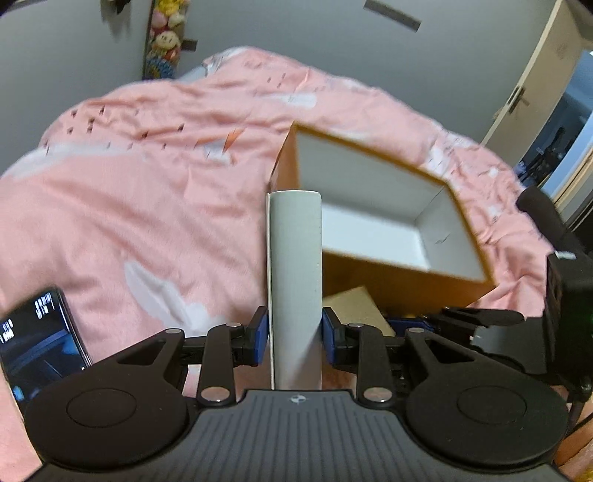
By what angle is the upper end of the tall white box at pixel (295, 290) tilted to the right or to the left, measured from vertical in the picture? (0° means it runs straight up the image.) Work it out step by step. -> Ends: upper (295, 190); lower (296, 390)
Result: 0 degrees
